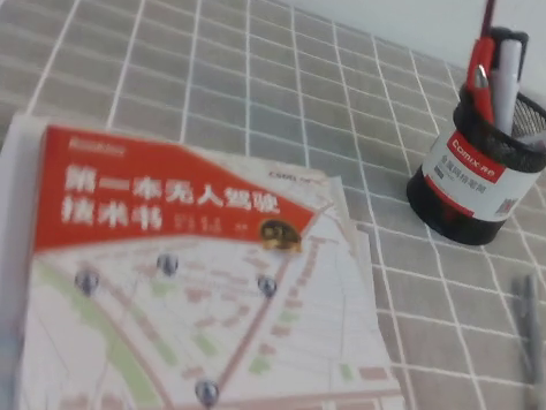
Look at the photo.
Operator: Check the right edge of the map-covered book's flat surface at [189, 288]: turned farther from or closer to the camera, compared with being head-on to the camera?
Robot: farther
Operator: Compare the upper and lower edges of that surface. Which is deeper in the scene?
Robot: the upper edge
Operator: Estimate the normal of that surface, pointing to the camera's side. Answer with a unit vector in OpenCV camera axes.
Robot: (0.32, -0.70, -0.64)
